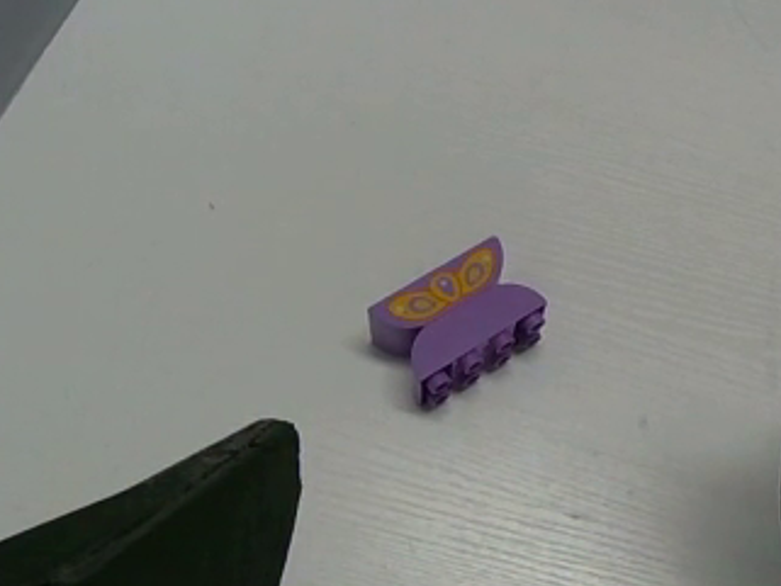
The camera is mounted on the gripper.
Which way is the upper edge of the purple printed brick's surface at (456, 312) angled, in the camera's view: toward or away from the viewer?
away from the viewer
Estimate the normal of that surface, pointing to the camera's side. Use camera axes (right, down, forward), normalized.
(-0.03, -0.43, -0.90)
